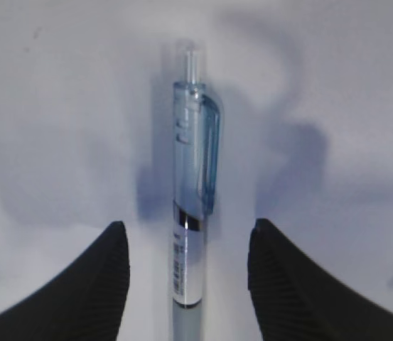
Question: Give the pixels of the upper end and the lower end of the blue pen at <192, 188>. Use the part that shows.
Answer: <195, 49> and <188, 340>

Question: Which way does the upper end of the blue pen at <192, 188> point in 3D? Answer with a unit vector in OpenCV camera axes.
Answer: x=0.03, y=-0.96, z=-0.29

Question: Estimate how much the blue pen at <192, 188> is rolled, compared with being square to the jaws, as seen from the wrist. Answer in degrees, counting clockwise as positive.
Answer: 1

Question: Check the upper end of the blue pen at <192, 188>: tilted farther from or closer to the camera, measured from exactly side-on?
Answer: closer

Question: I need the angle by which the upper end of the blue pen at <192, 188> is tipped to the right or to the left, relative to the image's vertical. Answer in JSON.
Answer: {"direction": "right", "degrees": 2}

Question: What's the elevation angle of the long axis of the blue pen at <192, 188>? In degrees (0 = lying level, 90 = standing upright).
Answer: 4°

